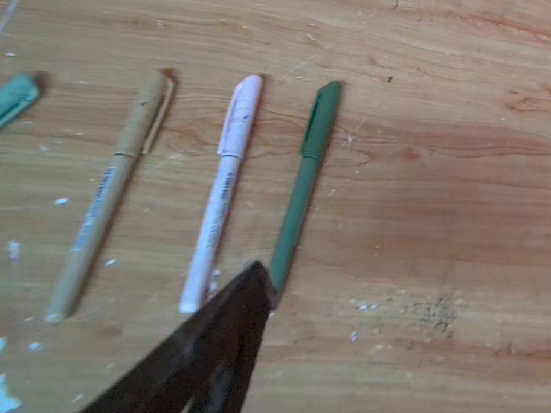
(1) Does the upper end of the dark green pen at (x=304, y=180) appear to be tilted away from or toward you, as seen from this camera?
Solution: Away from me.
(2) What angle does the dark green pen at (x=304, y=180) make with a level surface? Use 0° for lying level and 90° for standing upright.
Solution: 0°.
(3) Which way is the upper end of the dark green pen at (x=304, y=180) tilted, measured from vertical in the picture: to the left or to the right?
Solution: To the right.
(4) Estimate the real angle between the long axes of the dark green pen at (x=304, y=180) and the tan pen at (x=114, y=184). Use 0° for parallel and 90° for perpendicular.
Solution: 5°.
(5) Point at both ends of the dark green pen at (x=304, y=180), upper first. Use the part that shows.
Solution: (x=332, y=80) and (x=271, y=298)
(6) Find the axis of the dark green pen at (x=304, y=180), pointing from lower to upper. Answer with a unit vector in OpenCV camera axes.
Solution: (0.24, -0.94, 0.25)
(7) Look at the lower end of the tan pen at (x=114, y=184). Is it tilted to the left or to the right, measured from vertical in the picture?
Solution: To the left.
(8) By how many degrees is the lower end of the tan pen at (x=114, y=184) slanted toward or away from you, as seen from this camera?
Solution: Toward me by 16°.
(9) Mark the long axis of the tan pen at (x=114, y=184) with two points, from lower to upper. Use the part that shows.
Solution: (x=51, y=322) and (x=164, y=73)
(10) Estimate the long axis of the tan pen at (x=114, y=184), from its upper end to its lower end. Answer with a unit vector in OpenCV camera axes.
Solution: (-0.16, 0.95, -0.27)
